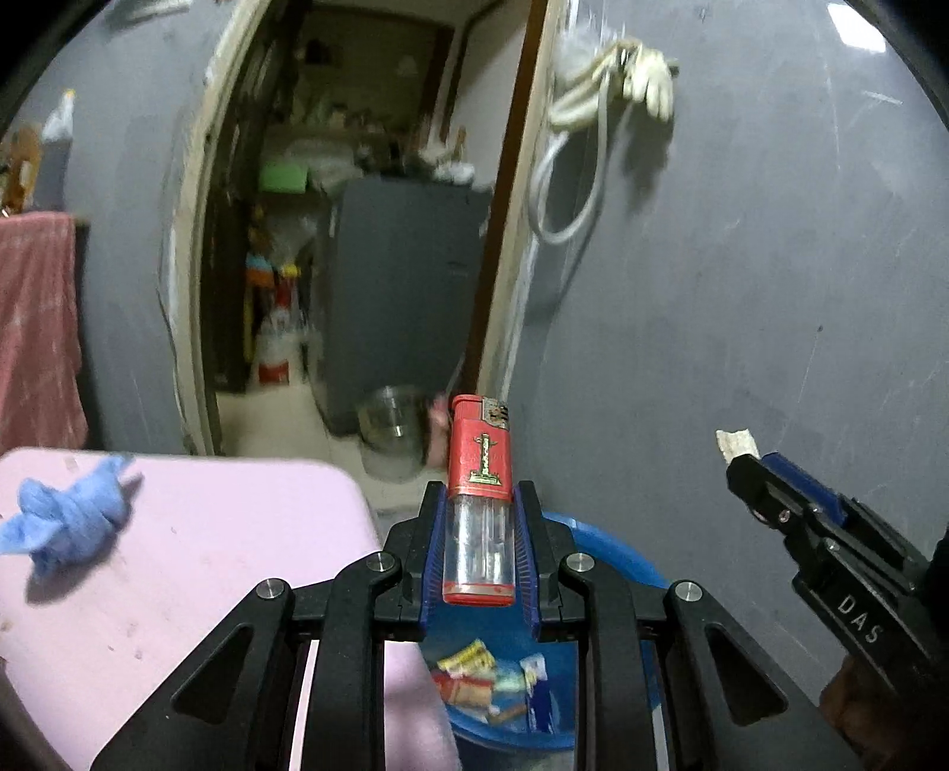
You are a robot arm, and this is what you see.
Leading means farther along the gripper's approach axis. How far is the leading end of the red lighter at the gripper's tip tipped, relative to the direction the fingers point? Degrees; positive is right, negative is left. 1
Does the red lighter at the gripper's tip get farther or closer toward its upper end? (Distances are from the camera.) farther
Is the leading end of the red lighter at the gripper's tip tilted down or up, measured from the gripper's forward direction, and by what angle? 35° up
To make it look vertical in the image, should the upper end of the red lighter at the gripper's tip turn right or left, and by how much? 0°
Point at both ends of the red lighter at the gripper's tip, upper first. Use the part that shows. column 480, row 394 and column 481, row 606
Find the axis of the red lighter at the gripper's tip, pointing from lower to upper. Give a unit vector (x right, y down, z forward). (0.01, -0.75, 0.66)
